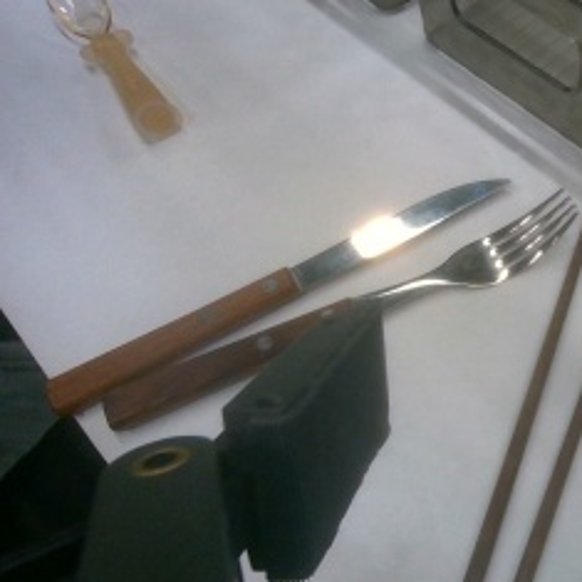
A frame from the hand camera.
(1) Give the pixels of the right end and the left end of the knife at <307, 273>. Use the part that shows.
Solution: <506, 176> and <49, 400>
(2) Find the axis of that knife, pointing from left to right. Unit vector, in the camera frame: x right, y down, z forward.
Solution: (0.88, -0.48, -0.02)
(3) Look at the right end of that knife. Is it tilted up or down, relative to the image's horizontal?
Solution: Up.
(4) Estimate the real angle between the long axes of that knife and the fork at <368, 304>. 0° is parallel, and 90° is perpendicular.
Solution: 8 degrees.
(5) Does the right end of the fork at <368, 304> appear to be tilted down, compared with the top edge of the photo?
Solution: No.
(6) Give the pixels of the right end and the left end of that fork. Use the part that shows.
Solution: <581, 222> and <100, 408>
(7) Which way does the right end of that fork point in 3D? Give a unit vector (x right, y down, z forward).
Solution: (0.93, -0.37, -0.09)
